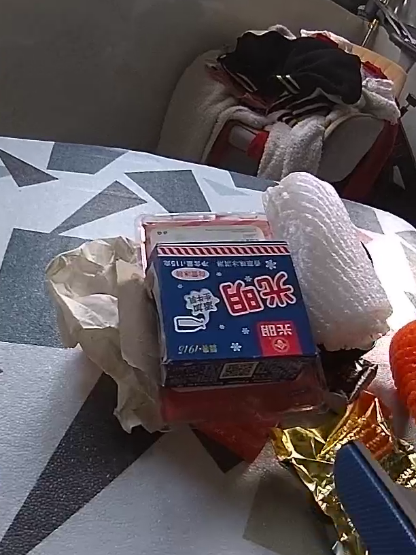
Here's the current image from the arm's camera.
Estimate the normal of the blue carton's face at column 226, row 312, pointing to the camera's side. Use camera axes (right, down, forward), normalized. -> (0.18, -0.60, -0.78)
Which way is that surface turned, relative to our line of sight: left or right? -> Right
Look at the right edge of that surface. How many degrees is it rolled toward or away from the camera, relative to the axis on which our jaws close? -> Away from the camera by 4 degrees
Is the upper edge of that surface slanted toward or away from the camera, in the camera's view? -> Away from the camera
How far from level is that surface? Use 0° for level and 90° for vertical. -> 18 degrees
